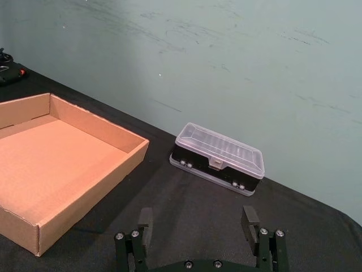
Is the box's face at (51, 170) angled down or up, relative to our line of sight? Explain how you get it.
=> Normal (right, down, forward): [0.31, -0.84, -0.44]
Result: Up
